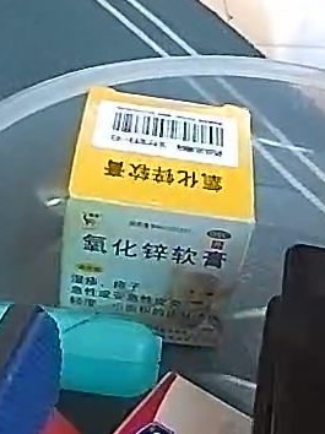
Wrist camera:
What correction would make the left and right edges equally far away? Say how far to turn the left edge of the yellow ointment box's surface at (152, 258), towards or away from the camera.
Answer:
turn it towards the camera by 5°
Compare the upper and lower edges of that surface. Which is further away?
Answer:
the lower edge
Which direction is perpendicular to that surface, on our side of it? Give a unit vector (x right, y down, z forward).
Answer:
(-0.06, 0.67, -0.74)
